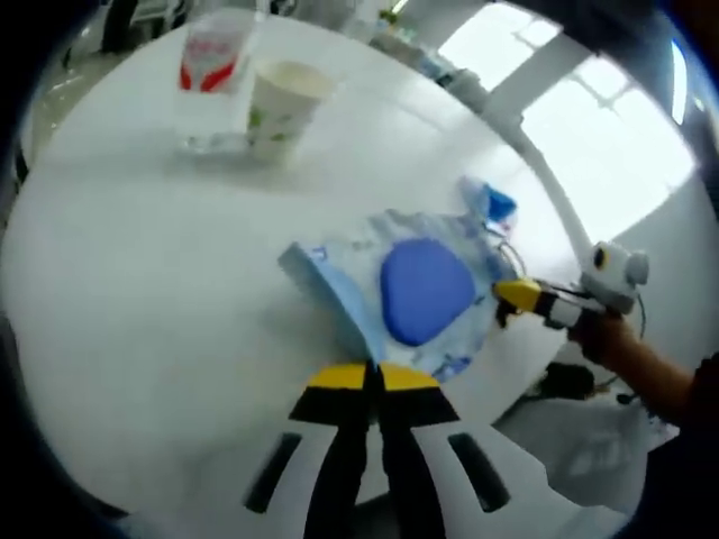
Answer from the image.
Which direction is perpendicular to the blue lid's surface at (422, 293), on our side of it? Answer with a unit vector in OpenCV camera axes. x=0.43, y=-0.40, z=-0.81
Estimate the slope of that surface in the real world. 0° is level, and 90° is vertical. 3°
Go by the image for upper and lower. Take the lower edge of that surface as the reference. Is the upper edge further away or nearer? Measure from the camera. further away
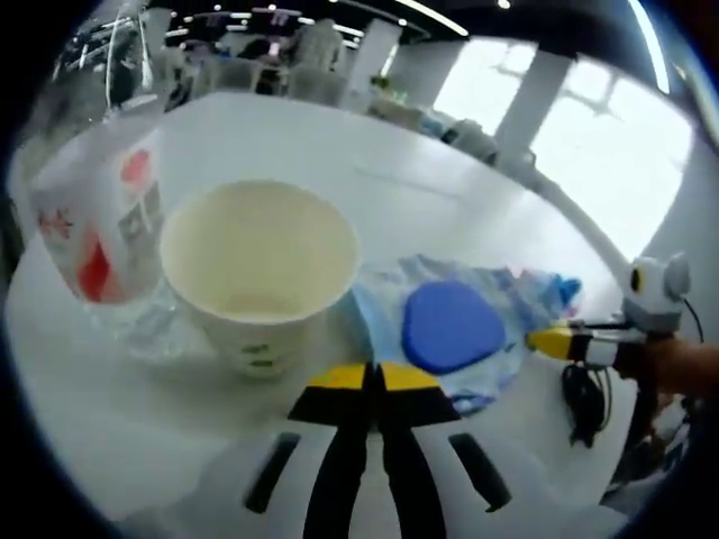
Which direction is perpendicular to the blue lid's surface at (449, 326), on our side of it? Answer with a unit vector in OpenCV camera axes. x=0.34, y=-0.60, z=-0.73
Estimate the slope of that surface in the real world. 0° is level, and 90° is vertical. 5°
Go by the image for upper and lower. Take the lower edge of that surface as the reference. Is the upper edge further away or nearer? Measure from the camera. further away
